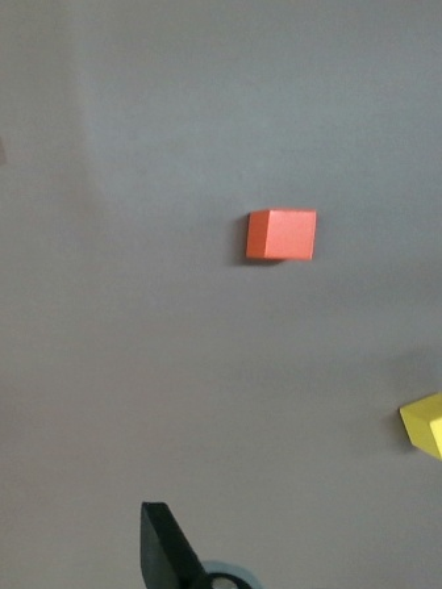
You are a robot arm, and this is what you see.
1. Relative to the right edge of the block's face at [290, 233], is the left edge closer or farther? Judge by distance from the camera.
Closer.
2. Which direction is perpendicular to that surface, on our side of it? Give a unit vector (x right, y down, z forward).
x=0.38, y=0.05, z=-0.92
